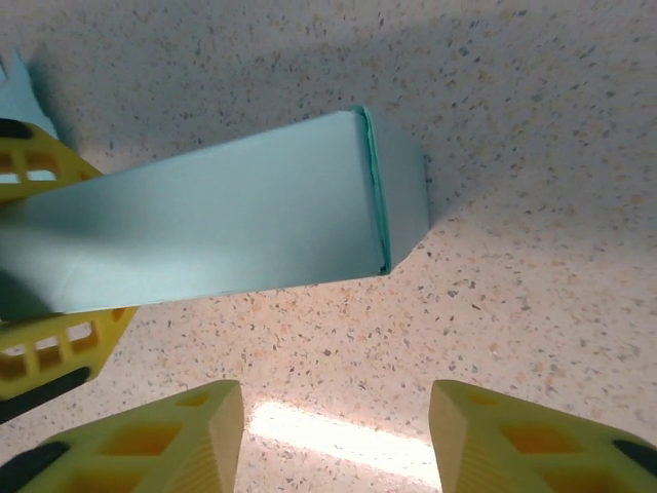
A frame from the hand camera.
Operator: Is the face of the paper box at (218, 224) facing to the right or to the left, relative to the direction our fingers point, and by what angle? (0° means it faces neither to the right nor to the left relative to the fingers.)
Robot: to the left by 19 deg
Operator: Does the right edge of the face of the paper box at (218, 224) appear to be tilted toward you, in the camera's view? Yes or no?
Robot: yes
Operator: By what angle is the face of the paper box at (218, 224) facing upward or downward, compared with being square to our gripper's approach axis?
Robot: upward by 16 deg
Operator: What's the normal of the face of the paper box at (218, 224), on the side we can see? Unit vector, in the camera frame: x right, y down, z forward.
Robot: [-0.33, 0.16, -0.93]
